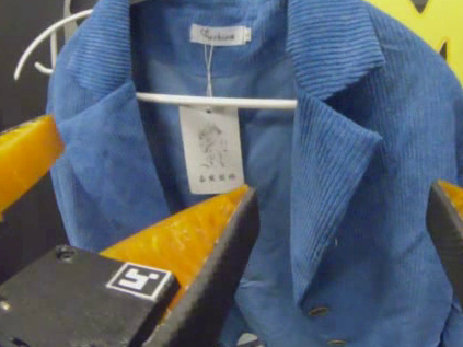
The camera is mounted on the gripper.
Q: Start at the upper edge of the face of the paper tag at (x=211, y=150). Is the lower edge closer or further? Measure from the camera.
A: Further.
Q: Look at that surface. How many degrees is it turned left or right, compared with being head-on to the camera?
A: 5° left.
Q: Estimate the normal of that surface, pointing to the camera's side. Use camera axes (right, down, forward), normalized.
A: x=-0.02, y=0.40, z=-0.92
